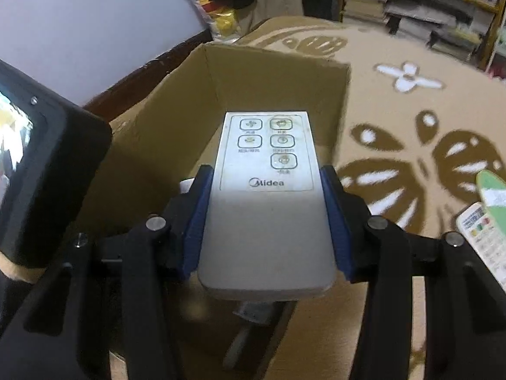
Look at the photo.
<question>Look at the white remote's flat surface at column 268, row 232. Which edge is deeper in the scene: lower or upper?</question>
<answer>the upper edge</answer>
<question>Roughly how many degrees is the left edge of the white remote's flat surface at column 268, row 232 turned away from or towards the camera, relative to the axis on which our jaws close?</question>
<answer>towards the camera by 1 degree</answer>
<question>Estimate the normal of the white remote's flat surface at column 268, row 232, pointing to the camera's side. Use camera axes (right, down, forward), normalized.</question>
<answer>[-0.03, -0.49, -0.87]</answer>
